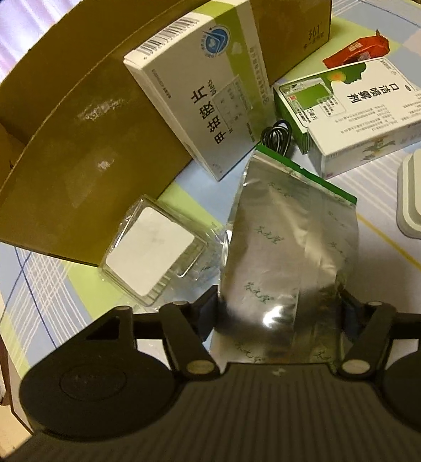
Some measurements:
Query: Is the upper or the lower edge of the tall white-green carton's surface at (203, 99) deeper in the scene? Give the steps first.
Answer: Normal (right, down, forward): [0.64, 0.63, -0.45]
Result: lower
